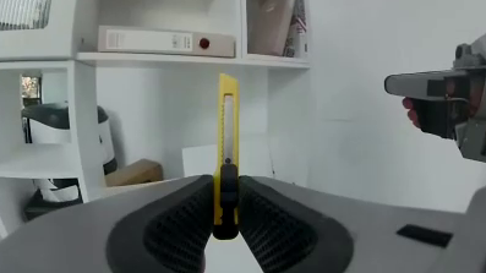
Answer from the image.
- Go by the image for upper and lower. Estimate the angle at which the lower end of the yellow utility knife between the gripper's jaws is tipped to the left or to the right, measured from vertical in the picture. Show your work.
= Ends: lower (225, 239); upper (229, 74)
Result: to the left by 1 deg
